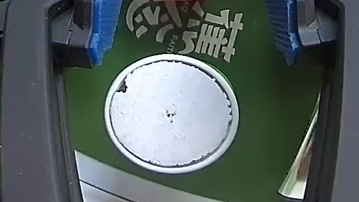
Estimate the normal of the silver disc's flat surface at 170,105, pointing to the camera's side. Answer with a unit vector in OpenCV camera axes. [-0.15, 0.11, -0.98]
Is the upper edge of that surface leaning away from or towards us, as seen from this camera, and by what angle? 7 degrees towards
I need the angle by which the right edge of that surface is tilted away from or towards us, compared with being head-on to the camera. 10 degrees towards
